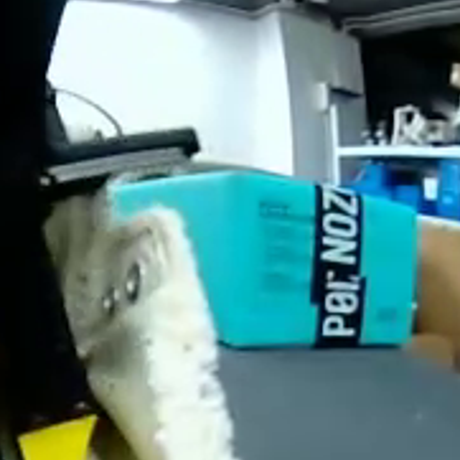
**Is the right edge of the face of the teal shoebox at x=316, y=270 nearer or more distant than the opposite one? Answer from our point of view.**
more distant

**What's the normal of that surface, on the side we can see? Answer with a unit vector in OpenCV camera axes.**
x=0.52, y=0.04, z=-0.85

